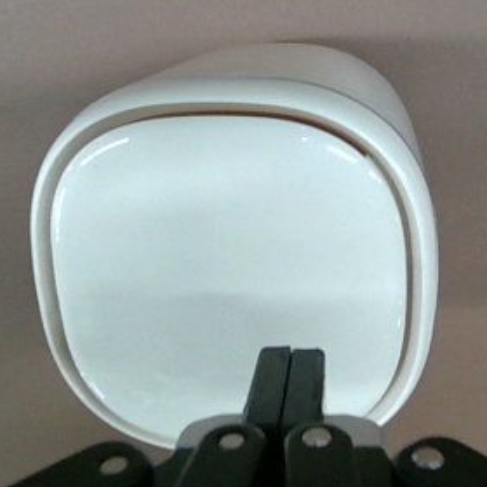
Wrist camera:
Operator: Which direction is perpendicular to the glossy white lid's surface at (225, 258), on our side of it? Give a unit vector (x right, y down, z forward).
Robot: x=-0.21, y=0.43, z=-0.88
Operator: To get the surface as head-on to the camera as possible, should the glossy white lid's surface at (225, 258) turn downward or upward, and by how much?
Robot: turn it 27 deg upward
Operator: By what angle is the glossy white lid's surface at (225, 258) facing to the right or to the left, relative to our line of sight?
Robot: 15 deg to the left
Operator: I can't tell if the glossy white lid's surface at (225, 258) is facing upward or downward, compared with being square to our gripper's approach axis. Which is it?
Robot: downward
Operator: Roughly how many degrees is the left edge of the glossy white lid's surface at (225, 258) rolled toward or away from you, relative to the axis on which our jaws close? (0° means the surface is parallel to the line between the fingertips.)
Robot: 5 deg away from me
